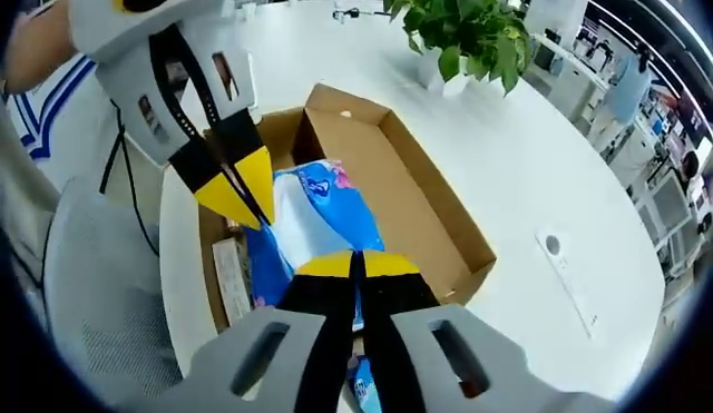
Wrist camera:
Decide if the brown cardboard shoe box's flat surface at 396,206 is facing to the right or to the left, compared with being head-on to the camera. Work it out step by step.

Normal (right, down, forward): (0.54, -0.56, -0.63)
Result: To the right

